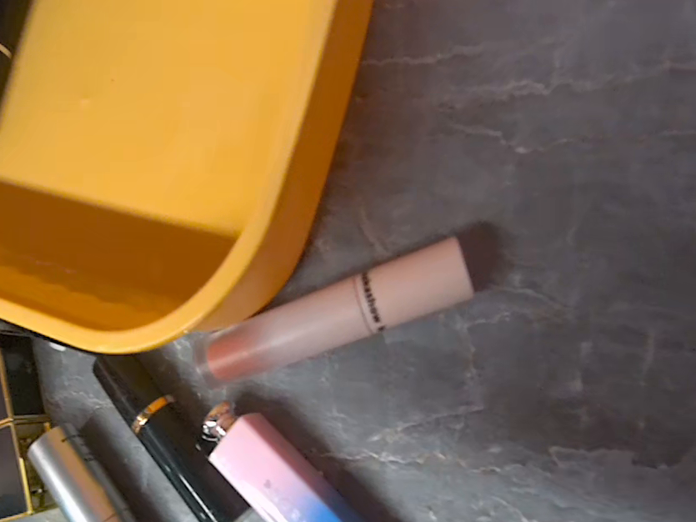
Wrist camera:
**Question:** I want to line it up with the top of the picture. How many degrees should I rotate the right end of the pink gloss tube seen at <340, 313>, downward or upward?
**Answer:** Turn it 21 degrees downward

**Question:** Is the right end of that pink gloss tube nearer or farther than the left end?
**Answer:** Nearer

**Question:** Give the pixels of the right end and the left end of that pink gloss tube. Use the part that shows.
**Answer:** <499, 253> and <202, 365>

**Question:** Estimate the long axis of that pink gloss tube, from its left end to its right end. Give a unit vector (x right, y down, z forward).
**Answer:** x=0.92, y=-0.34, z=-0.19

